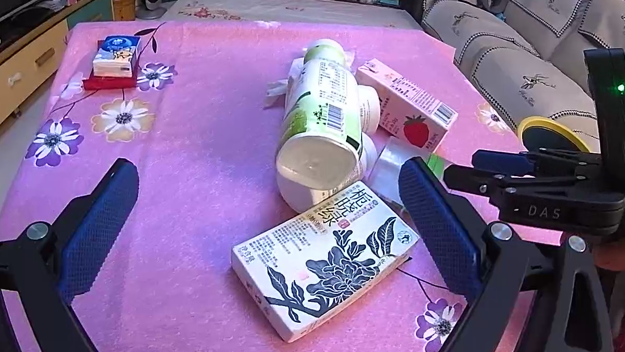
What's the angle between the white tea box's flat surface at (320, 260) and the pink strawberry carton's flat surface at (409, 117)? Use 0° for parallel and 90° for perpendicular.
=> 89°
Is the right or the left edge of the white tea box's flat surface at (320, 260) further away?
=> Right
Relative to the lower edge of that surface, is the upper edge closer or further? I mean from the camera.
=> Further
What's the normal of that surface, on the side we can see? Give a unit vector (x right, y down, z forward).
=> [0.17, -0.64, -0.75]
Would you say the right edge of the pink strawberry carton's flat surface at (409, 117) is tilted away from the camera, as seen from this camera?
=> No
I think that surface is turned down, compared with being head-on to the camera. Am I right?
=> Yes
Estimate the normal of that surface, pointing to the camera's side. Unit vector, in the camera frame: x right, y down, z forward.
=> [-0.65, 0.48, -0.59]
